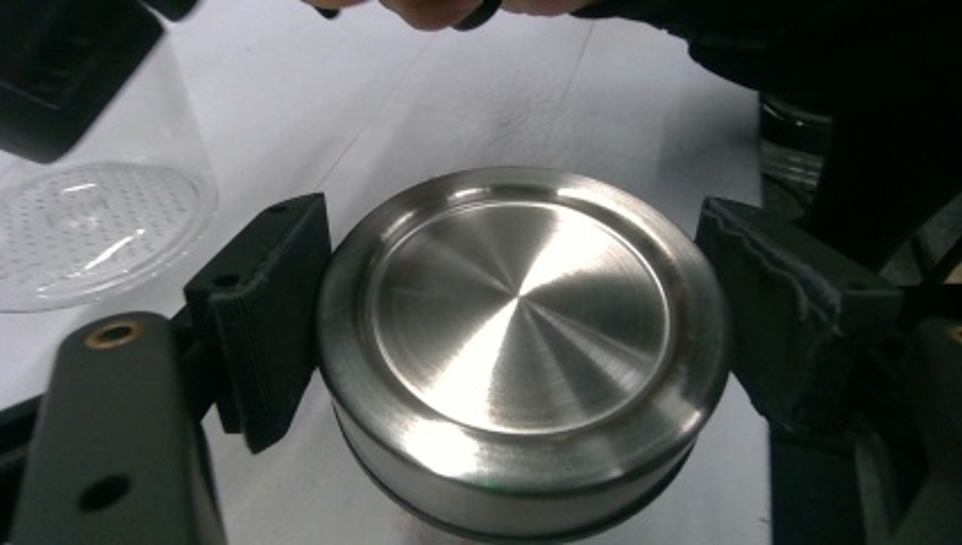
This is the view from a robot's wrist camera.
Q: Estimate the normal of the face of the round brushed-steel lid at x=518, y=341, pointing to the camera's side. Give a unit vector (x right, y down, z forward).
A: x=-0.02, y=-0.62, z=-0.78
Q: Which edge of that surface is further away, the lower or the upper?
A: upper
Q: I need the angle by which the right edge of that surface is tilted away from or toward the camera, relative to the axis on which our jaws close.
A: toward by 1 deg
